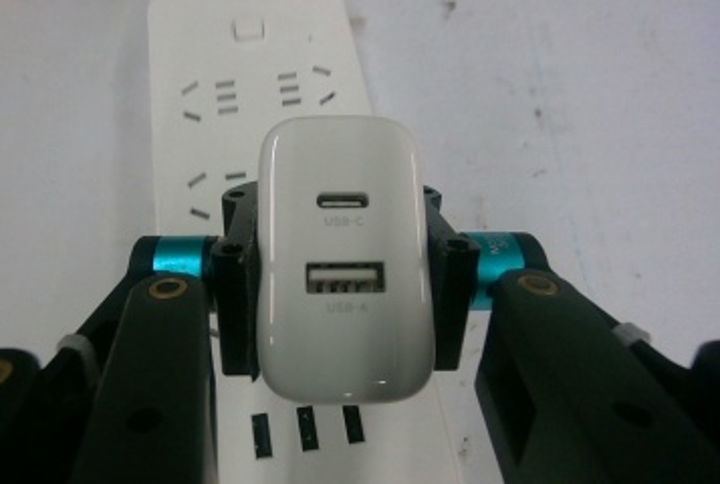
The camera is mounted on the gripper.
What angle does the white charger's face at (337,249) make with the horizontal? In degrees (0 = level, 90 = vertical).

9 degrees.

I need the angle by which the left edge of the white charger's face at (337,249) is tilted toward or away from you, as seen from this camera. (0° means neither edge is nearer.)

Toward me by 3 degrees.

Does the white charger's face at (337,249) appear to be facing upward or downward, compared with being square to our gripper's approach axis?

Upward.

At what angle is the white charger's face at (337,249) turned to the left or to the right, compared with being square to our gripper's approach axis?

To the left by 4 degrees.

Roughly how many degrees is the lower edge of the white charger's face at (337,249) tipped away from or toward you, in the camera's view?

Toward me by 11 degrees.

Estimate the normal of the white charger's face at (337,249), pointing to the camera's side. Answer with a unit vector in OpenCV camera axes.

(0.09, -0.21, -0.97)

